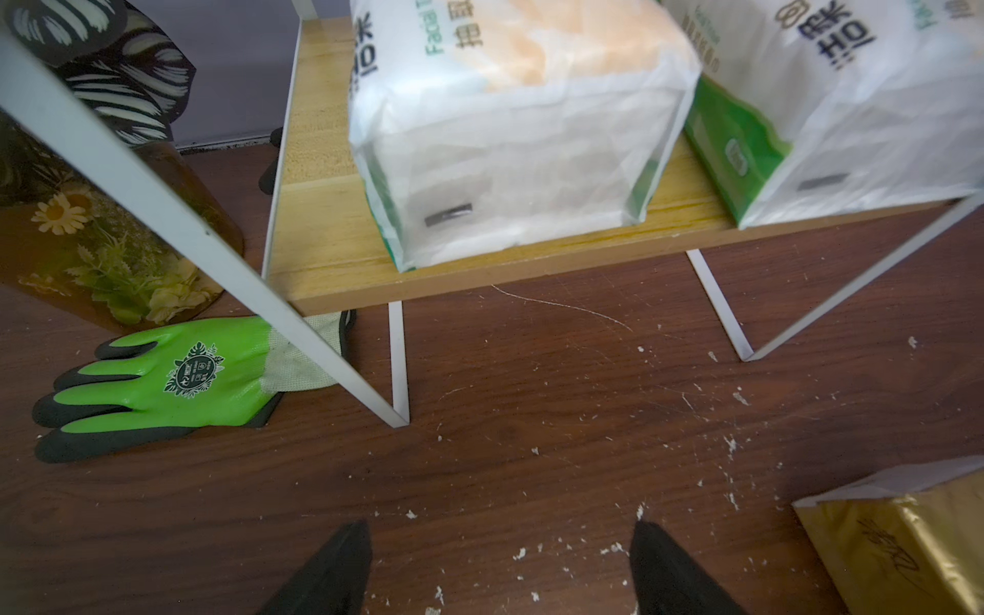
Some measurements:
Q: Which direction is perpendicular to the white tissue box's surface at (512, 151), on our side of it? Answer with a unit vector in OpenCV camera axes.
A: (0.22, 0.80, -0.56)
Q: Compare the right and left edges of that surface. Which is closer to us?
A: The left edge.
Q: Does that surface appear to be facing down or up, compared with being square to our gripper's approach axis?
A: Down.
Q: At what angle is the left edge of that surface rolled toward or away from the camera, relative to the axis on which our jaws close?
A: 13 degrees toward the camera.
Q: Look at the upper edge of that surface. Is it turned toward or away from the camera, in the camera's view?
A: Toward the camera.
